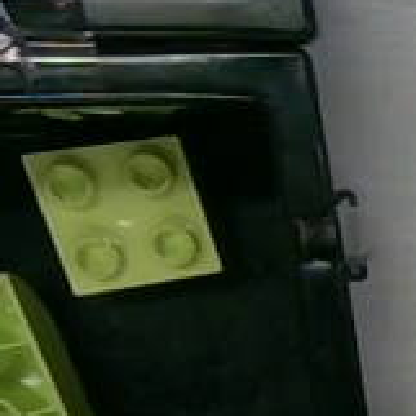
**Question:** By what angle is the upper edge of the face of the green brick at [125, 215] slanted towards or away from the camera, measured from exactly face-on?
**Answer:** towards by 3 deg

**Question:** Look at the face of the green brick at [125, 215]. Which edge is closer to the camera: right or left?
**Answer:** right

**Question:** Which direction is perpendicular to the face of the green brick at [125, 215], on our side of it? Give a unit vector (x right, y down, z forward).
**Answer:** [-0.15, 0.03, -0.99]

